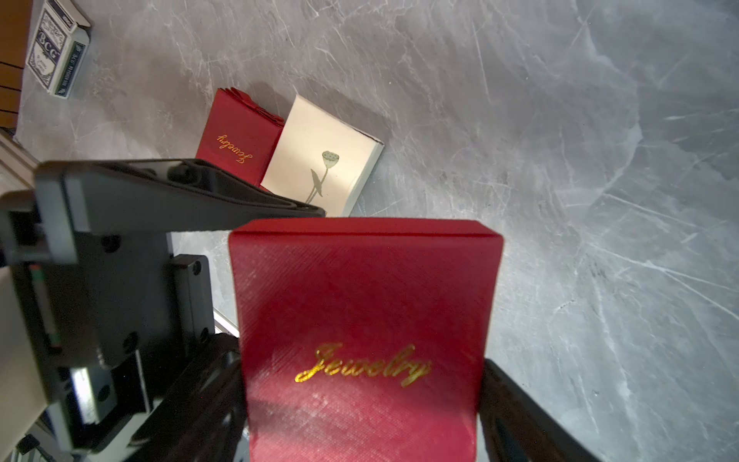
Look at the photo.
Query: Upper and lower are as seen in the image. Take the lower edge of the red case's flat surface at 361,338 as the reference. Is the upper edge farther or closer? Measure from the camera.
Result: closer
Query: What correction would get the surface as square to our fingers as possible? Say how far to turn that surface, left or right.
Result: turn it 2 degrees left
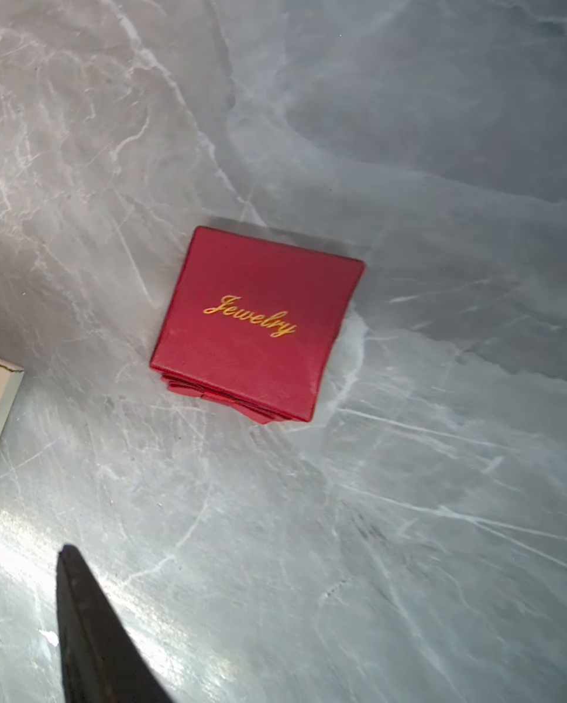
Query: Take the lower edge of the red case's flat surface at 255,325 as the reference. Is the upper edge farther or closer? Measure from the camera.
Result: farther
